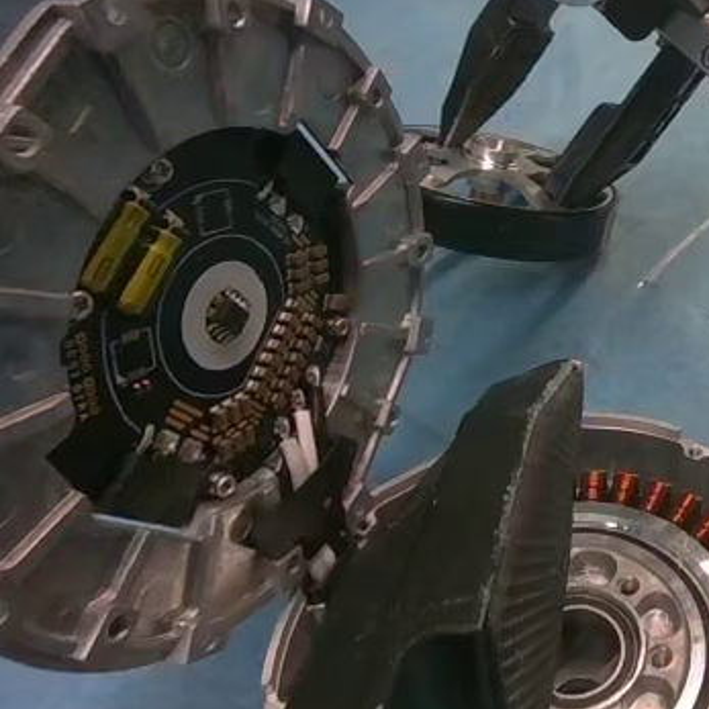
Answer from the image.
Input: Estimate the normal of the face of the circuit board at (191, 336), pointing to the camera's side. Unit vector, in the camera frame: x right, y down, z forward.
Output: (0.79, 0.17, -0.58)
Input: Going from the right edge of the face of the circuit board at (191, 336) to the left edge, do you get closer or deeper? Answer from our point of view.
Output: closer
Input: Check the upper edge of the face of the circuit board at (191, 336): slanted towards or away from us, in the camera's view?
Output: towards
